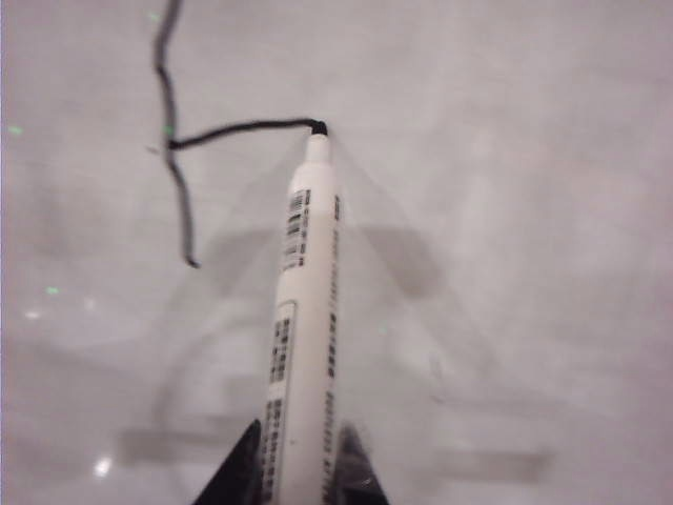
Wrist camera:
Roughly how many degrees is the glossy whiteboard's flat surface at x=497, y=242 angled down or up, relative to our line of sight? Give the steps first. Normal (right, down, forward): x=-0.08, y=0.43, z=-0.90
Result: 25 degrees down
